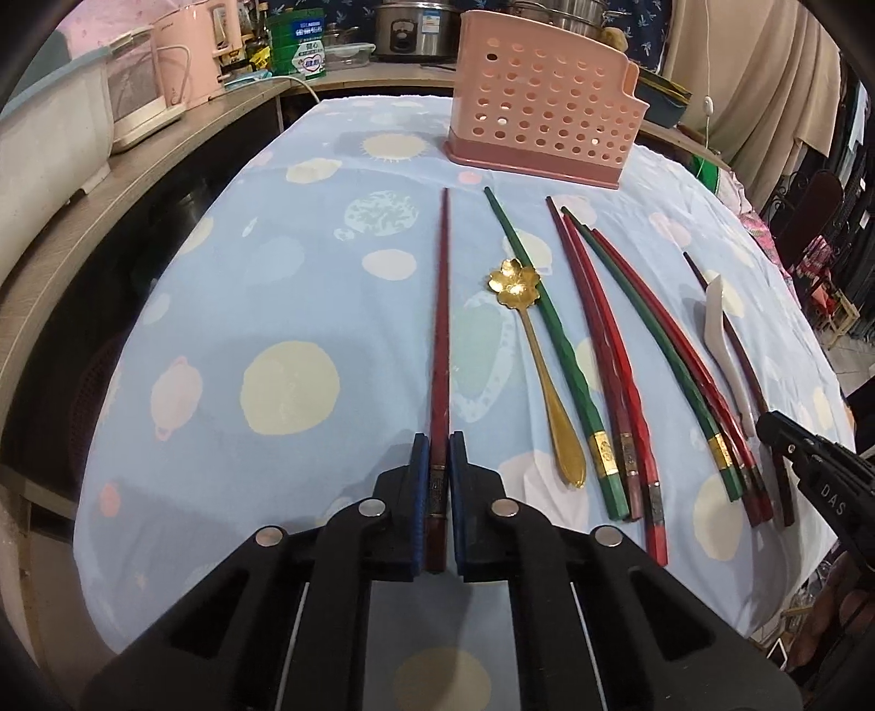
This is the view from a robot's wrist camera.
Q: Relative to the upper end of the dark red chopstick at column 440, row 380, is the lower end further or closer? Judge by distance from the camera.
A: Closer
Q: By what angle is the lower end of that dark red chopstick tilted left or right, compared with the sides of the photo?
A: Left by 1 deg
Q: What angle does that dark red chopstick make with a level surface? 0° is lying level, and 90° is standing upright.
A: 3 deg
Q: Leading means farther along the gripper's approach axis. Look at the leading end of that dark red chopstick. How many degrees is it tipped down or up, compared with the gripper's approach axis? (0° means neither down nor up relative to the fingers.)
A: Up by 39 deg
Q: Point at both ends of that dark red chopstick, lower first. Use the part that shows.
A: column 435, row 572 and column 445, row 187
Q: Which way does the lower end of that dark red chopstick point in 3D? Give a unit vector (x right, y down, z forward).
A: x=-0.03, y=0.81, z=-0.58
